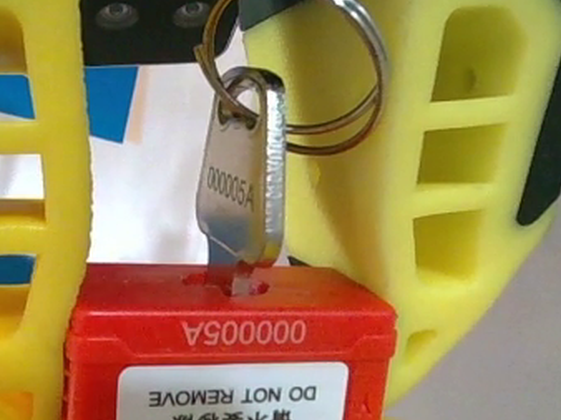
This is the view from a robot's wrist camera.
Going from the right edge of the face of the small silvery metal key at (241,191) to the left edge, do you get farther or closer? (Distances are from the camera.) farther
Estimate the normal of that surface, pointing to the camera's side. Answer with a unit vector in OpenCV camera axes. (-0.83, -0.05, -0.56)
